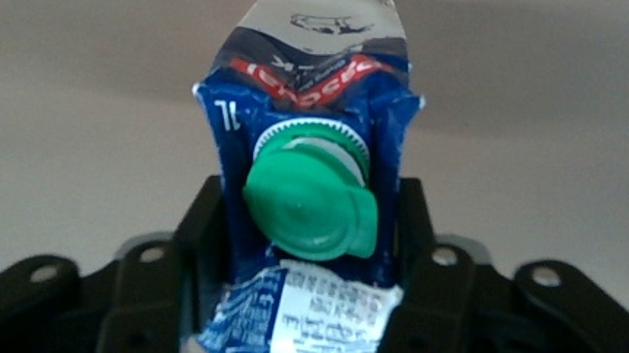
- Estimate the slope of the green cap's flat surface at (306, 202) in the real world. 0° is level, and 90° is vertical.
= 17°
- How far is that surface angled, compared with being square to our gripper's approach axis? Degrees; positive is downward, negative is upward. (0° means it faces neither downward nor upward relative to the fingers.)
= 1
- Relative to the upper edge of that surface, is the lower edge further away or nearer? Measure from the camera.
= further away
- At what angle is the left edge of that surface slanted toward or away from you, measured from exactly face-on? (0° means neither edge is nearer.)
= 18° away
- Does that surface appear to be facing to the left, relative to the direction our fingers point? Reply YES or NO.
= YES
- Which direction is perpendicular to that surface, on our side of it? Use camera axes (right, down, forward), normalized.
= [-0.27, 0.41, -0.87]
